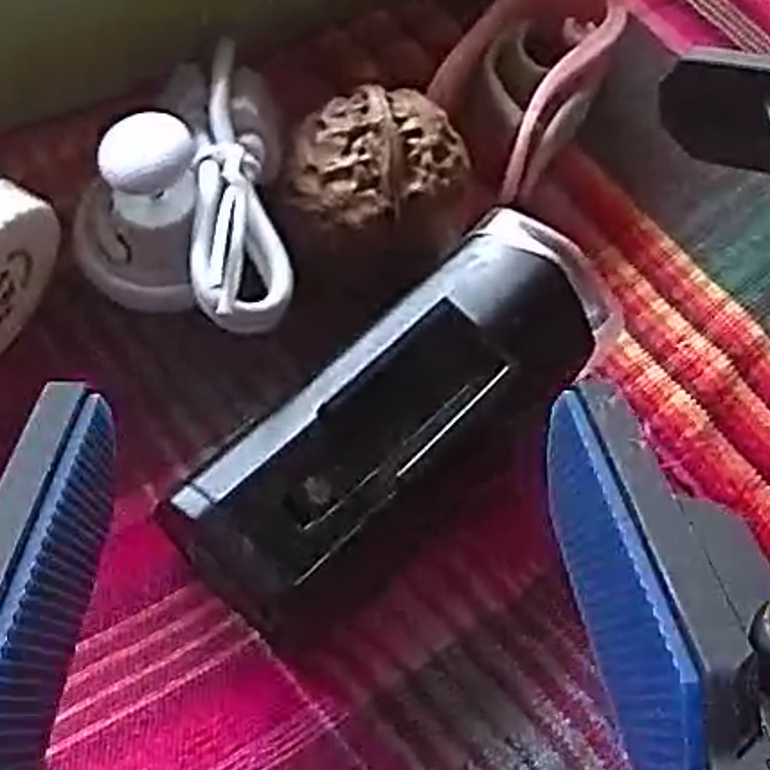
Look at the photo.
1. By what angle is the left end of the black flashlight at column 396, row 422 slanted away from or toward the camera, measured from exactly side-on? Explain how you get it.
Ends: left column 208, row 585; right column 578, row 252
Axis, right to left (right, down, forward): (-0.69, 0.61, -0.38)
Result: 23 deg toward
